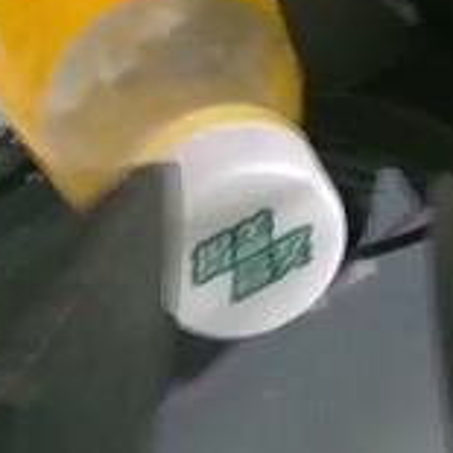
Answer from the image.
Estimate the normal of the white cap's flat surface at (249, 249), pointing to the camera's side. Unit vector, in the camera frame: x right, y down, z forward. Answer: x=0.28, y=0.48, z=-0.83
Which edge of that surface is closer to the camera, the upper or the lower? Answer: The upper edge.
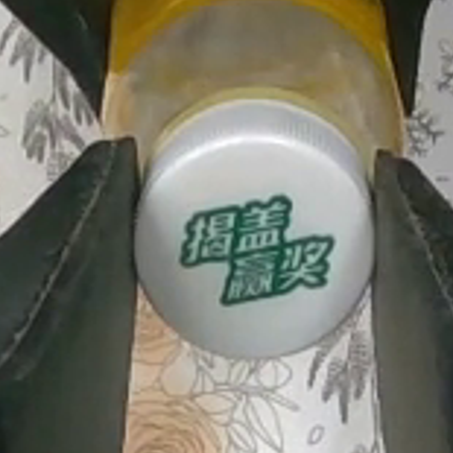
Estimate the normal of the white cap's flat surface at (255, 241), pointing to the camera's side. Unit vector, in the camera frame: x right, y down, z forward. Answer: x=0.00, y=0.48, z=-0.88
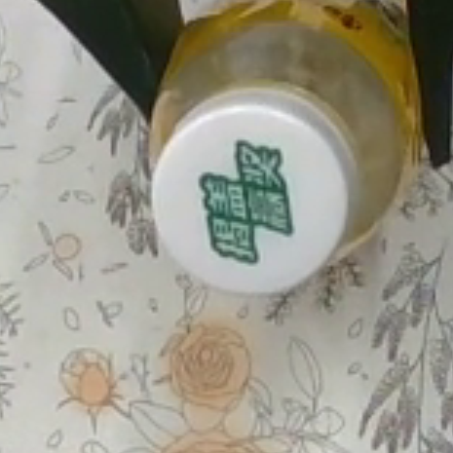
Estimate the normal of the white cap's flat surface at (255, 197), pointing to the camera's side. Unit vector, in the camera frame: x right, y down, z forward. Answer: x=-0.18, y=0.25, z=-0.95
